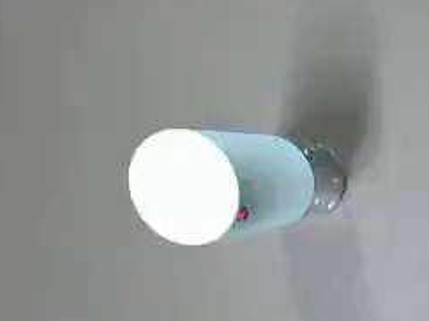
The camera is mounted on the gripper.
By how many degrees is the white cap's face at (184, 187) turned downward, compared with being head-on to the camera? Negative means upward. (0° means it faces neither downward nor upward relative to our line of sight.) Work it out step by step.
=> Normal (right, down, forward): [-0.46, 0.02, -0.89]
Result: 4
